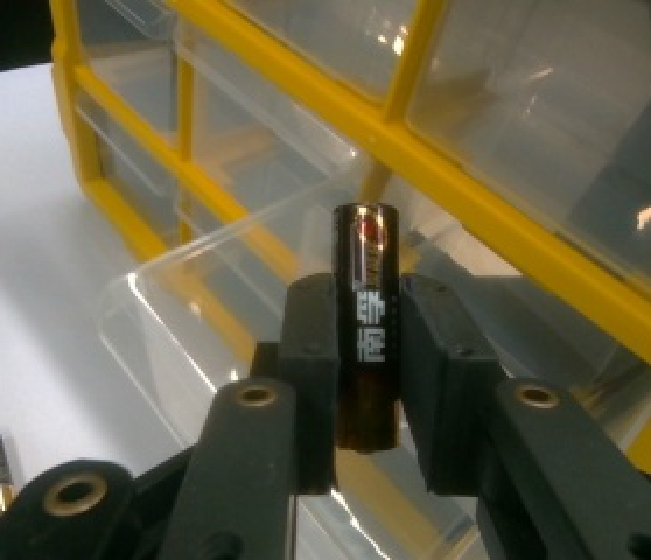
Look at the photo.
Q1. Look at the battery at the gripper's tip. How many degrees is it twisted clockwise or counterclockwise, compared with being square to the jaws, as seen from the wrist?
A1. counterclockwise by 2 degrees

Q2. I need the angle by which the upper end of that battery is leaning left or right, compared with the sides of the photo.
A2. left by 2 degrees

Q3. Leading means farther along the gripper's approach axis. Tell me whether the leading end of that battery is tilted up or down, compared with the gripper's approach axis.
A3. up

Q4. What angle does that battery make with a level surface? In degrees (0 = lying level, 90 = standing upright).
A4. 38 degrees

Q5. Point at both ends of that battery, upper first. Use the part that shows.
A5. column 364, row 203 and column 372, row 451

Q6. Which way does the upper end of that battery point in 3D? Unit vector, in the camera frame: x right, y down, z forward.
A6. x=-0.03, y=-1.00, z=0.04

